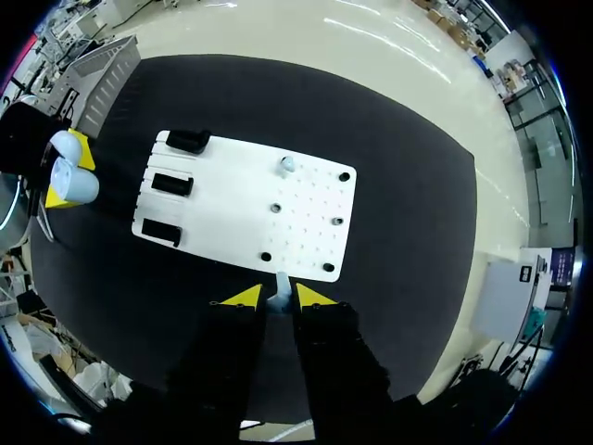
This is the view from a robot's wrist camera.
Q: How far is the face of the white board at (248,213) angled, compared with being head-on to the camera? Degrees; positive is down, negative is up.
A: -5
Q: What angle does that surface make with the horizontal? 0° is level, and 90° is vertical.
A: 0 degrees
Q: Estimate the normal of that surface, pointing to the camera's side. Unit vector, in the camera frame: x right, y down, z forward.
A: (0.17, -0.04, -0.98)
